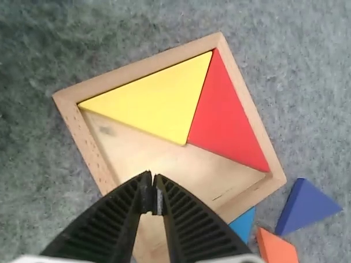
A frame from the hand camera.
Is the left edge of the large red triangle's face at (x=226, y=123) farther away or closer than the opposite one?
closer
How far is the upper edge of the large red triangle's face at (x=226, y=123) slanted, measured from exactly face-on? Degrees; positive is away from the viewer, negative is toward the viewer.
11
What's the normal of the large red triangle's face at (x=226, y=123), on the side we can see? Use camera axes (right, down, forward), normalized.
(0.38, -0.14, -0.92)
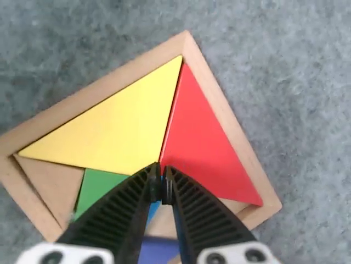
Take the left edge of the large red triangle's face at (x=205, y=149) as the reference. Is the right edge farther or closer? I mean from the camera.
farther
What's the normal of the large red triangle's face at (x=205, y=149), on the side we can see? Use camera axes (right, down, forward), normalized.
(0.17, 0.10, -0.98)
